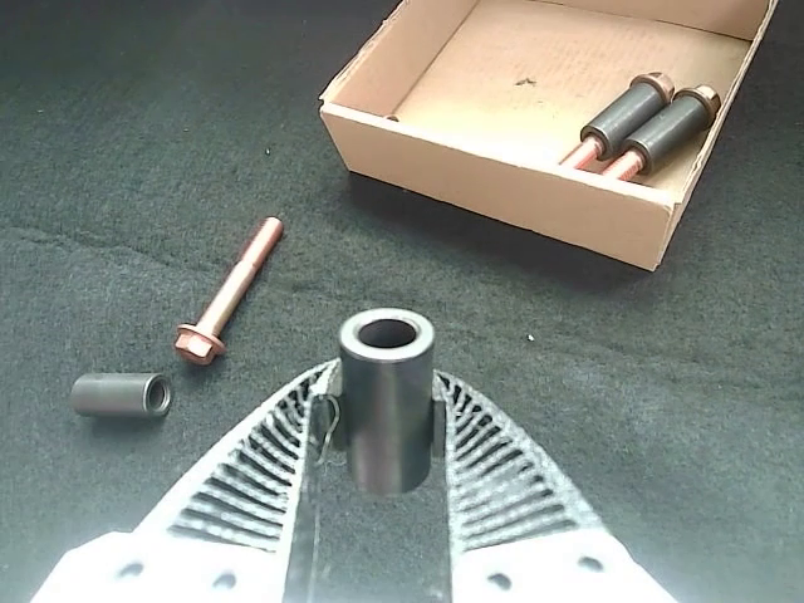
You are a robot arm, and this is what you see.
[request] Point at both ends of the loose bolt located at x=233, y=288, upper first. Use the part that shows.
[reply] x=278, y=219 and x=187, y=360
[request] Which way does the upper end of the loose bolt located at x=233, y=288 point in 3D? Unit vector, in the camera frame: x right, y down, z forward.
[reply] [0.32, -0.77, 0.54]
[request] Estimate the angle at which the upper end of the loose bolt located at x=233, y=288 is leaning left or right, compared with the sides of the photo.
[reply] 33° right
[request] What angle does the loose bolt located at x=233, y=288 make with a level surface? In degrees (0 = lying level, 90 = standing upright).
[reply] 7°
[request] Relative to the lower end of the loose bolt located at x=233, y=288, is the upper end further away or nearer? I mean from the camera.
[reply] further away
